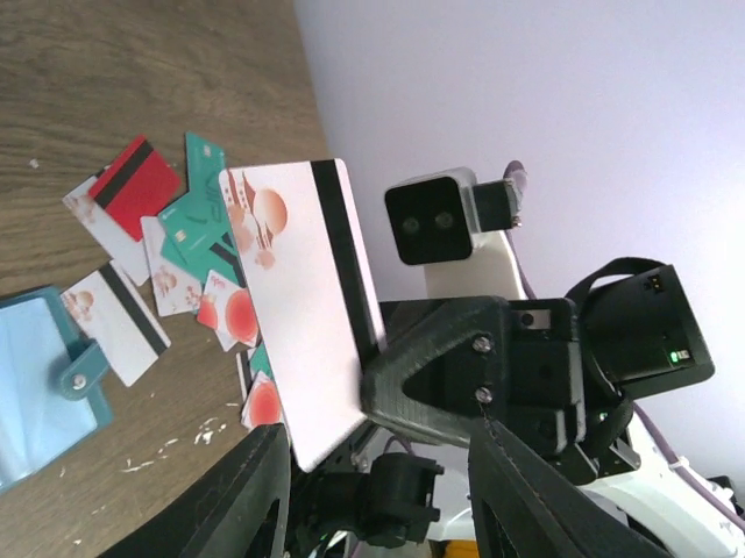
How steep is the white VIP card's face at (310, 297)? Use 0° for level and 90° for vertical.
15°.

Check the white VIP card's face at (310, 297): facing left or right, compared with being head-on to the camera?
Right.

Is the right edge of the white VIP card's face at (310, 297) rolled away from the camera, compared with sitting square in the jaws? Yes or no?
Yes.

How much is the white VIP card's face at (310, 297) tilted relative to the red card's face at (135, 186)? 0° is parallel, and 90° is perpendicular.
16°.

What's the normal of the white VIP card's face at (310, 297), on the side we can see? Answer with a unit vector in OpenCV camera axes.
(0.78, -0.10, -0.62)

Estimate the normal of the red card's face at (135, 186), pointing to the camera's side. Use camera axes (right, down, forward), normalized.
(0.91, -0.16, -0.39)

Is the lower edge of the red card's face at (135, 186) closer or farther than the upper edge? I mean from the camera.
Closer.

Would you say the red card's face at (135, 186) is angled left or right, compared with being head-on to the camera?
Right.

